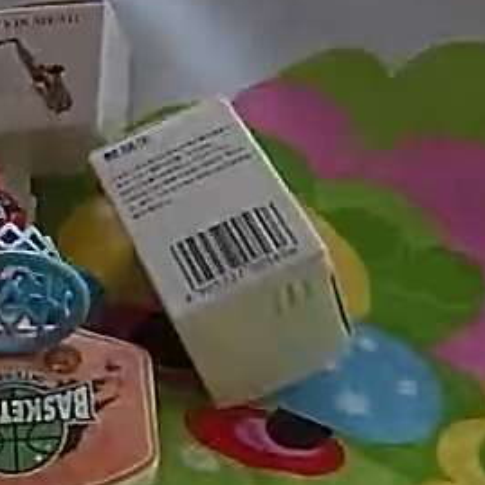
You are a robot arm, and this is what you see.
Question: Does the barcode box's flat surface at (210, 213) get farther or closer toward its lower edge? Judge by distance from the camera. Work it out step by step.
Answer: Normal (right, down, forward): x=-0.21, y=-0.63, z=-0.75
Result: Closer

